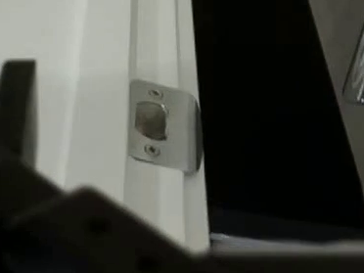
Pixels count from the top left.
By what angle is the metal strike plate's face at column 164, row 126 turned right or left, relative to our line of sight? 25° right
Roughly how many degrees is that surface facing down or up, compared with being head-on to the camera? 34° up
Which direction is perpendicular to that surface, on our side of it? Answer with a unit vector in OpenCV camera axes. [0.38, -0.52, -0.77]
